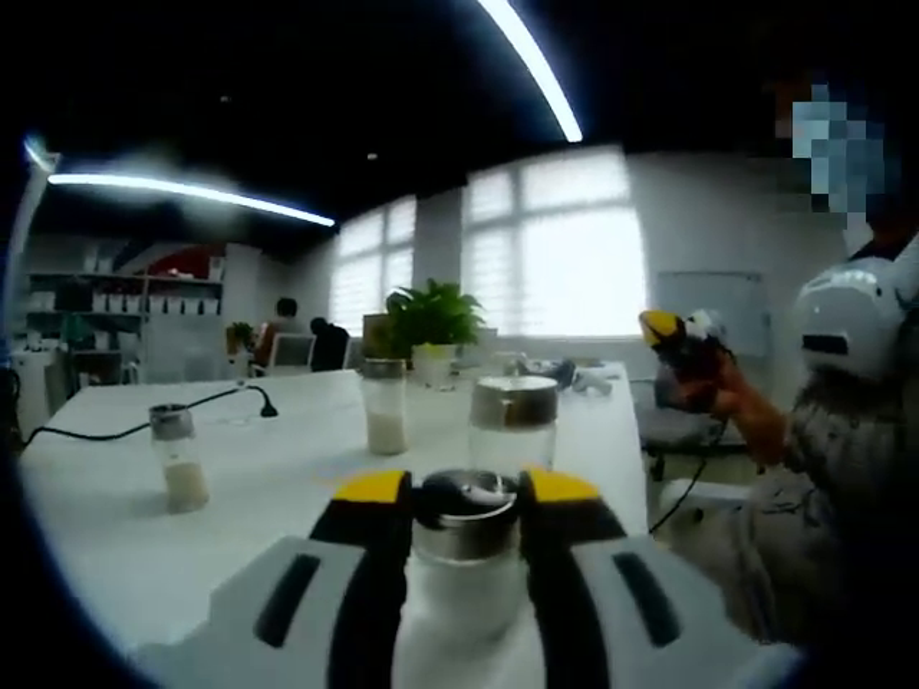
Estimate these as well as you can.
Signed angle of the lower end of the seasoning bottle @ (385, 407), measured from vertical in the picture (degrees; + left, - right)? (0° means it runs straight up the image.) -1
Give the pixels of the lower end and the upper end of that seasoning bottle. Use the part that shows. (386, 454) and (385, 359)
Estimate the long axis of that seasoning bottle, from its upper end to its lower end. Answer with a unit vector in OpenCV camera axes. x=-0.03, y=1.00, z=0.04
